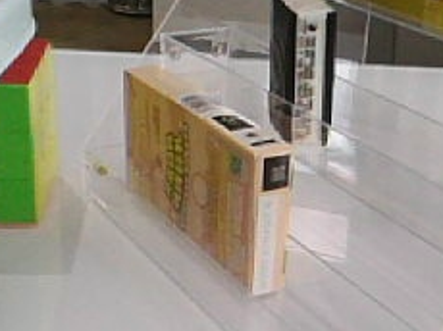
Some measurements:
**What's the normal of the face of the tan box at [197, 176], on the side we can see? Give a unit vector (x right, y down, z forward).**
x=-0.86, y=0.15, z=-0.48

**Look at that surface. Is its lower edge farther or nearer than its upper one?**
Farther

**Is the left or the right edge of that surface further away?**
The left edge

